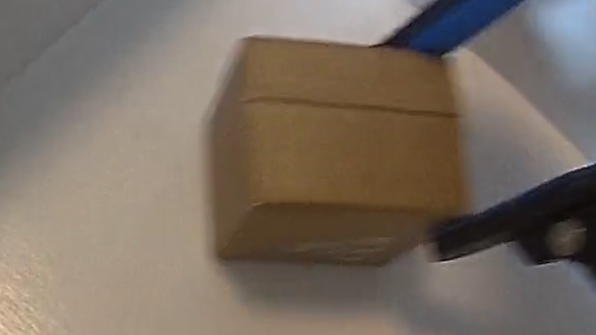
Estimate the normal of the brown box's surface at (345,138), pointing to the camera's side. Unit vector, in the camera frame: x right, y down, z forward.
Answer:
x=0.24, y=-0.37, z=-0.90
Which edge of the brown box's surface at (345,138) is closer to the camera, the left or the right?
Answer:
Left
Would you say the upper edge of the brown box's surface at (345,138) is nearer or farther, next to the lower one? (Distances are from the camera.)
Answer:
Farther
